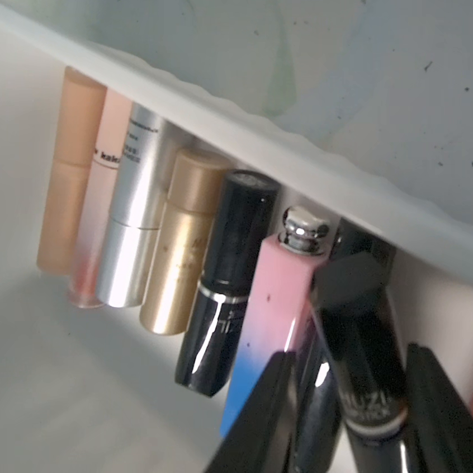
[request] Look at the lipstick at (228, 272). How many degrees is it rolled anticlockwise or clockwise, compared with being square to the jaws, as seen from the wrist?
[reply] Clockwise by 18 degrees.
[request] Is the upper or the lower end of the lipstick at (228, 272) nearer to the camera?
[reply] Upper.
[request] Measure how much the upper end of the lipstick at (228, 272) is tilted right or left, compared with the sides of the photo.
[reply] Right by 15 degrees.
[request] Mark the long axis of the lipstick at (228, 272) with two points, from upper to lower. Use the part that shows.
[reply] (256, 171) and (195, 393)
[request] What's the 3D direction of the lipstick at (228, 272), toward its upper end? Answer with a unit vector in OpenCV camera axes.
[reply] (0.24, -0.89, -0.39)
